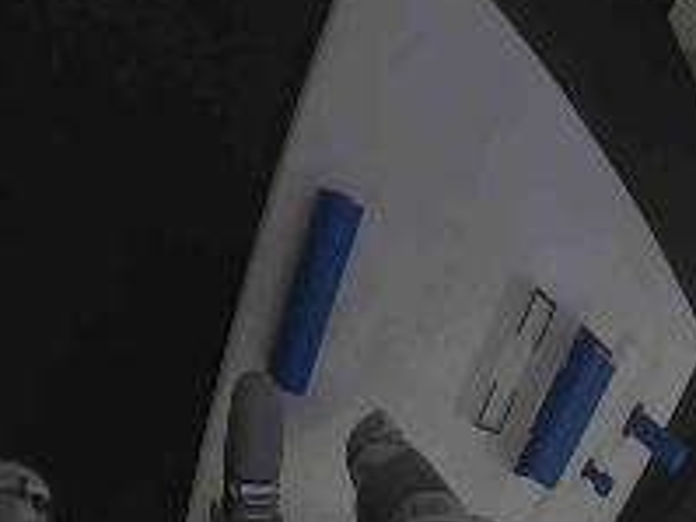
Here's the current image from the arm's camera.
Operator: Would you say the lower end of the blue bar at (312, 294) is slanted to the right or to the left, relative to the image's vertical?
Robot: left
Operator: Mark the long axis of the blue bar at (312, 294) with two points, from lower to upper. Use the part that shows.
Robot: (283, 392) and (343, 195)
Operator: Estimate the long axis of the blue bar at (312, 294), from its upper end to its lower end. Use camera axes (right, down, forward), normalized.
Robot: x=-0.36, y=0.93, z=0.04
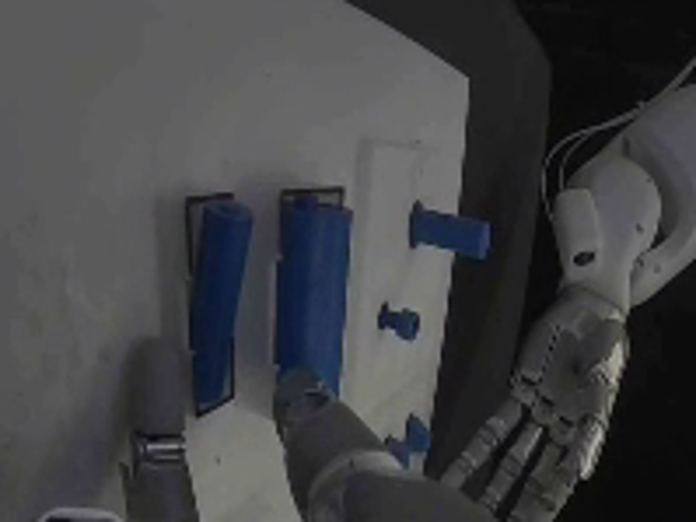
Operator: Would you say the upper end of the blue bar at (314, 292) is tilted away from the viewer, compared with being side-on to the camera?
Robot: no
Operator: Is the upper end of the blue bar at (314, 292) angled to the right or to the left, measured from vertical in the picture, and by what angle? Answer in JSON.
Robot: {"direction": "right", "degrees": 1}
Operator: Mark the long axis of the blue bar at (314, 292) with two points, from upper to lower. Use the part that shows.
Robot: (315, 194) and (311, 389)
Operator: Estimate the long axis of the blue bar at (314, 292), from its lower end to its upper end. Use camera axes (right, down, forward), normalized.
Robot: x=0.05, y=-0.98, z=-0.18
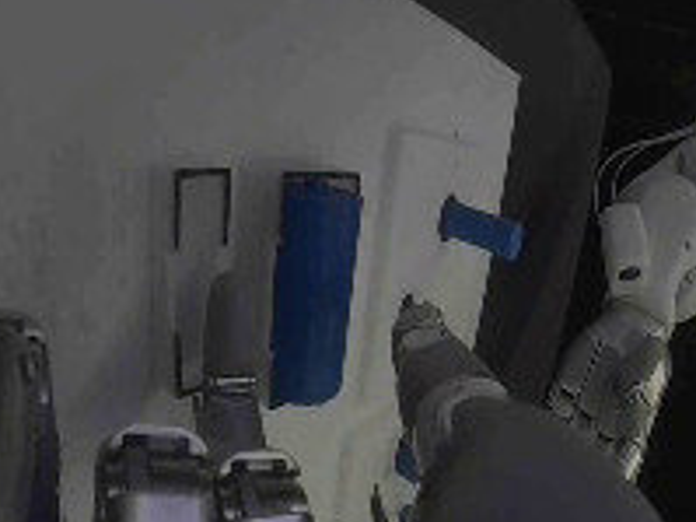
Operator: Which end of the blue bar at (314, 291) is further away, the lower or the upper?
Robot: the lower end
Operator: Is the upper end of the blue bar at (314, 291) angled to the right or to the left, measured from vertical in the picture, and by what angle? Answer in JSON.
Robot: {"direction": "right", "degrees": 6}
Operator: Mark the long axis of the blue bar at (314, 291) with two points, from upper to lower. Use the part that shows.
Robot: (328, 169) and (301, 412)
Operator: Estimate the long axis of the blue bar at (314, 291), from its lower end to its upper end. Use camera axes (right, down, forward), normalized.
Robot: x=0.16, y=-0.96, z=-0.25
